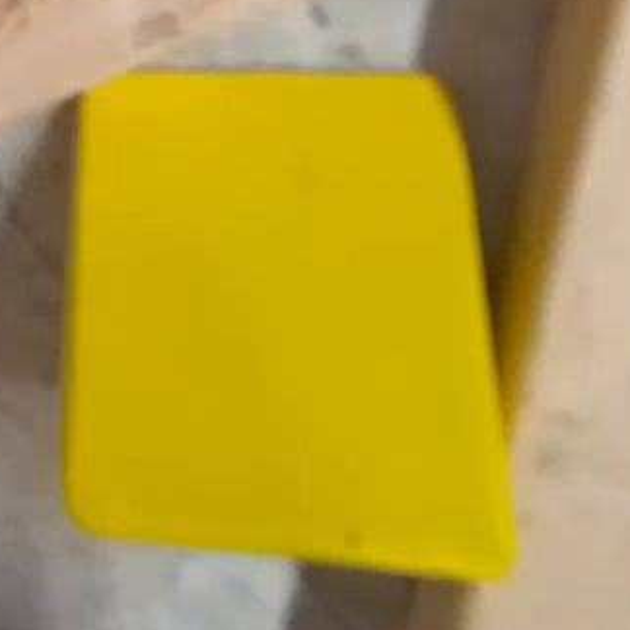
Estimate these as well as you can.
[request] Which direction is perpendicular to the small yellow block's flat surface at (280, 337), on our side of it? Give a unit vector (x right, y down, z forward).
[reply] [0.05, -0.14, -0.99]
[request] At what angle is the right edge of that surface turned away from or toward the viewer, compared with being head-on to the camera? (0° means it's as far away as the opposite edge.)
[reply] Away by 1 degree
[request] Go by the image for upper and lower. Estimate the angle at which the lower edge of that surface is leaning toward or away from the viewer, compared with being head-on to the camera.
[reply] Toward by 7 degrees
